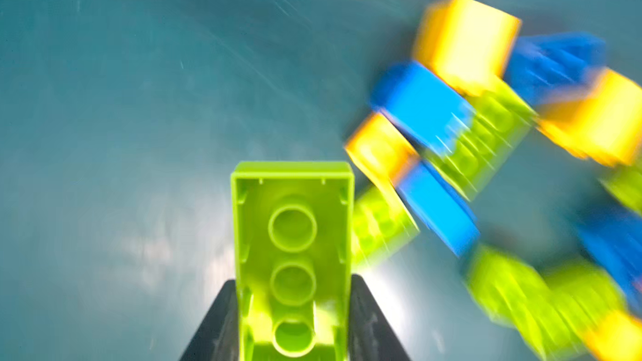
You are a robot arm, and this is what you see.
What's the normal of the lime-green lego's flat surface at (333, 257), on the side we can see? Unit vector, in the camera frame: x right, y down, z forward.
x=0.08, y=0.28, z=-0.96
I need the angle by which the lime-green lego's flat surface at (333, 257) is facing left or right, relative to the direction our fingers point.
Left by 1°.
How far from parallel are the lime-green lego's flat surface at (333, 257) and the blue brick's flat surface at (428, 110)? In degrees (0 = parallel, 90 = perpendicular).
2°.
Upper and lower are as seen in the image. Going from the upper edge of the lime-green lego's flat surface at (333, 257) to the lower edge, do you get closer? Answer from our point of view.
No.
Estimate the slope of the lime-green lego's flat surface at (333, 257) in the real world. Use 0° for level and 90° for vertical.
7°.
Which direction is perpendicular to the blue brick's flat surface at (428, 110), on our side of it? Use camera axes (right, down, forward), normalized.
x=0.10, y=0.30, z=-0.95
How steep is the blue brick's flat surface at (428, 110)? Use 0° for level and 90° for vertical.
5°.
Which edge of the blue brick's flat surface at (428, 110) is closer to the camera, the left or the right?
The left edge.
